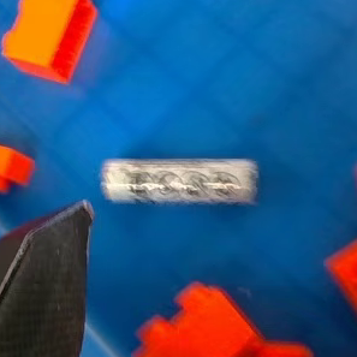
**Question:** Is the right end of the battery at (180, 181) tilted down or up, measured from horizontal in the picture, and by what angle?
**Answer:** 1 degree up.

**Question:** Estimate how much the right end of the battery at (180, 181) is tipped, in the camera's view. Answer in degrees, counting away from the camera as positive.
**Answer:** -8

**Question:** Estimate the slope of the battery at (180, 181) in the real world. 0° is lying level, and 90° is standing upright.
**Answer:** 2 degrees.

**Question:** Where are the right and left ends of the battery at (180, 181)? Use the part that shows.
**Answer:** (257, 181) and (101, 182)

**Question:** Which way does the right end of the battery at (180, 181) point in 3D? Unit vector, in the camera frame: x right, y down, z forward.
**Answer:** x=0.99, y=-0.01, z=-0.13

